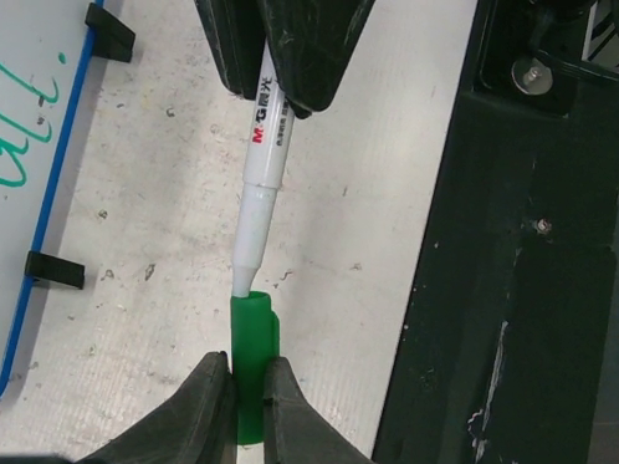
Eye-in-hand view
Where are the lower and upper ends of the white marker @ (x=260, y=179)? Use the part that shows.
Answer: (x=240, y=297) and (x=282, y=51)
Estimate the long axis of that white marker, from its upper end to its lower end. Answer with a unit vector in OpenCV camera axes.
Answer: (-0.19, 0.96, 0.18)
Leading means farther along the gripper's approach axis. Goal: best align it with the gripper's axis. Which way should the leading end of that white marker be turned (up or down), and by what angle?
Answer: turn it down by 58°
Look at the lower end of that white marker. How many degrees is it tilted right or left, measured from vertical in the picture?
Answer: left by 10°
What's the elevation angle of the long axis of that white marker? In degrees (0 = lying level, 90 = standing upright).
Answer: 29°
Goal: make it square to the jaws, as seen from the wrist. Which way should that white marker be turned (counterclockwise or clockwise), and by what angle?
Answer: turn it counterclockwise by 11°
